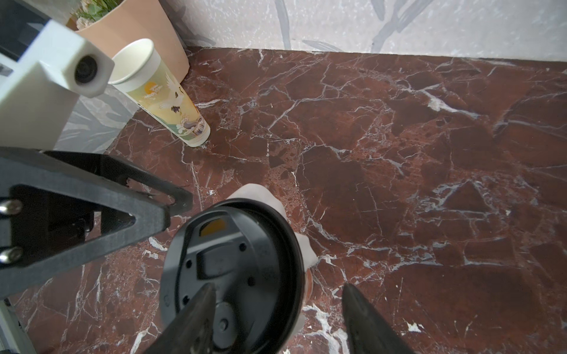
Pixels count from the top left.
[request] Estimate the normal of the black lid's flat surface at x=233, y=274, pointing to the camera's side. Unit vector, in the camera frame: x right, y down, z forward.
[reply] x=-0.23, y=-0.34, z=-0.91
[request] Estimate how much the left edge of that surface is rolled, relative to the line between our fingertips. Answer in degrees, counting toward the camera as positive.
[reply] -15
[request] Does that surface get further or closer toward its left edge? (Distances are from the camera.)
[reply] further
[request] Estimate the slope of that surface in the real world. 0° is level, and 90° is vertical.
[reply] 7°
